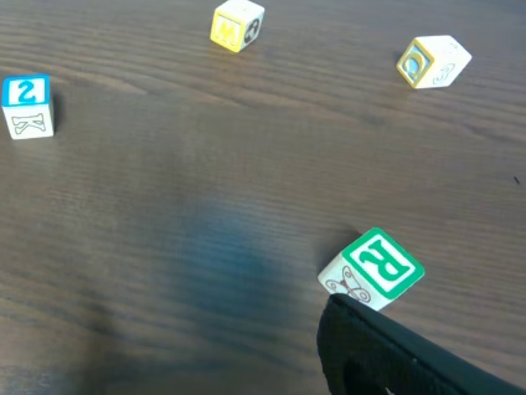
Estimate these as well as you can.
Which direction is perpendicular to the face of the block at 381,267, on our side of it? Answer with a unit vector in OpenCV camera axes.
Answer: [0.25, -0.55, -0.80]
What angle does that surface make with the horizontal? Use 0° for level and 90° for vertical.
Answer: 2°
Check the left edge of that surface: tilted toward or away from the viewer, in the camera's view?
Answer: toward
